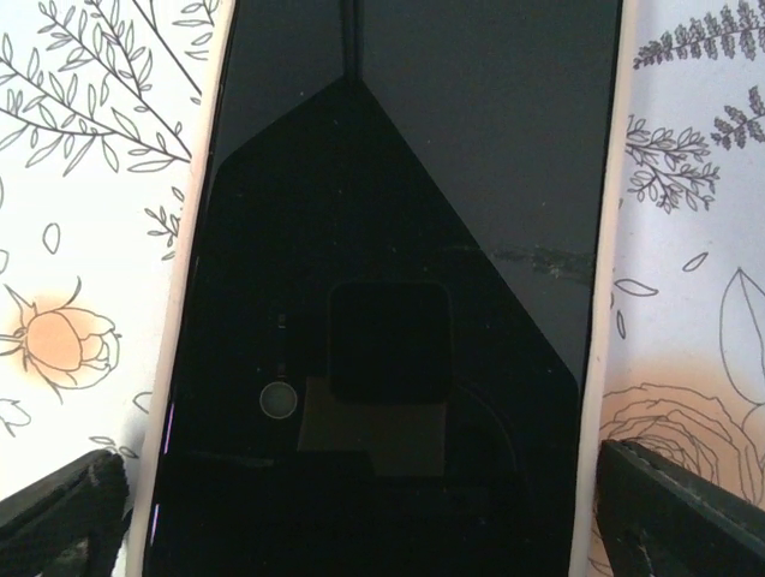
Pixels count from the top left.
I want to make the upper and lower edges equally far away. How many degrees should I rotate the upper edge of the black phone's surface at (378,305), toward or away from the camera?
Turn it 4° toward the camera
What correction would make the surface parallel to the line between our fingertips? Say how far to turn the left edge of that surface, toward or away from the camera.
Turn it 1° away from the camera
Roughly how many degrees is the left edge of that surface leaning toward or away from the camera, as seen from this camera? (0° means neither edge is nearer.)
1° toward
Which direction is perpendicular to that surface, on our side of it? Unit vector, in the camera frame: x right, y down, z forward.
(0.03, -0.11, -0.99)
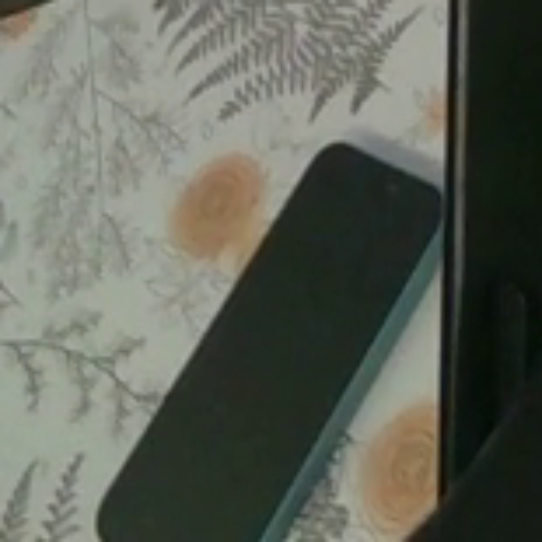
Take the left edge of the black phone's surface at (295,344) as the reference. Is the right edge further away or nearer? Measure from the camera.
Nearer
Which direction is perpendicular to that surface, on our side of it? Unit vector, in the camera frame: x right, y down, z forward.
(-0.59, -0.35, -0.73)
